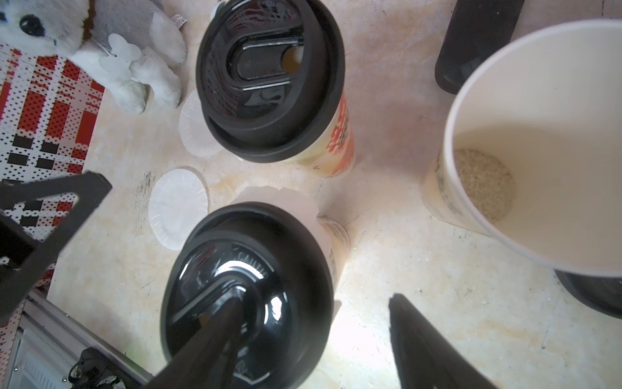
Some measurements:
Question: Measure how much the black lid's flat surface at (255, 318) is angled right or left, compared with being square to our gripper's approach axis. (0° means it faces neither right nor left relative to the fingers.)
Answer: left by 16 degrees

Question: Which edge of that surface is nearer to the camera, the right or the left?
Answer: right

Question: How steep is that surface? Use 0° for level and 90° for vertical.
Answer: 7 degrees

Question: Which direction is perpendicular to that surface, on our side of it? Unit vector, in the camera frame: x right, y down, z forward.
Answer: [-0.26, 0.00, -0.97]

